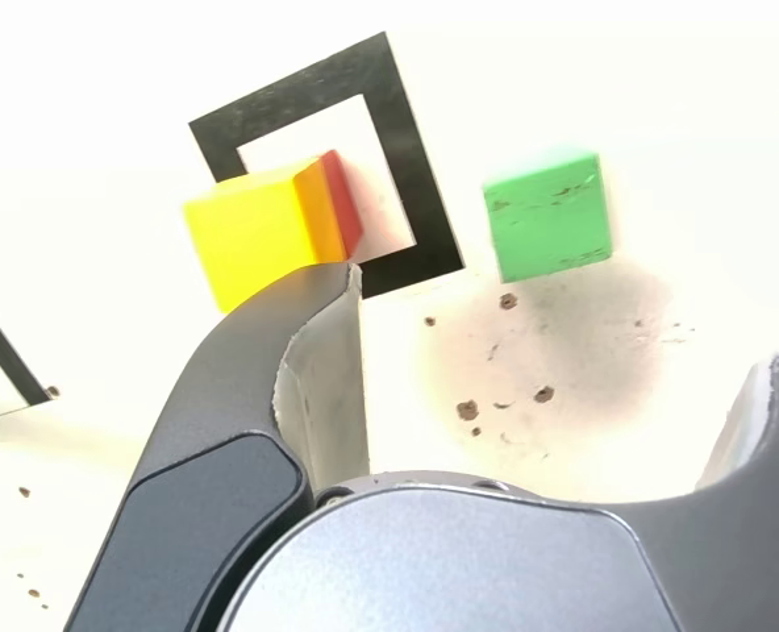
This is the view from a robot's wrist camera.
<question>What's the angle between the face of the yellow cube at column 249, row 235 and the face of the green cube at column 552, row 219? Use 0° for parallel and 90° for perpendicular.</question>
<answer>0°</answer>
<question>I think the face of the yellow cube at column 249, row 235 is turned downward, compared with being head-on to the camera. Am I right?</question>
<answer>Yes</answer>
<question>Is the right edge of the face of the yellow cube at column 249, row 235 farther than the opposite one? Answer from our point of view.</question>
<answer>No</answer>
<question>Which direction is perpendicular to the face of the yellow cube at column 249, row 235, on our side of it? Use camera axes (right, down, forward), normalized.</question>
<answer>[-0.11, 0.41, -0.90]</answer>
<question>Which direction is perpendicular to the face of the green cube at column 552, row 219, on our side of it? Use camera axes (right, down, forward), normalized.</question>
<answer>[-0.11, 0.42, -0.90]</answer>
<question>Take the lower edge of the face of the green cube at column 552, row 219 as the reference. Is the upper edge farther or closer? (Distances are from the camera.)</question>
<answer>Closer</answer>
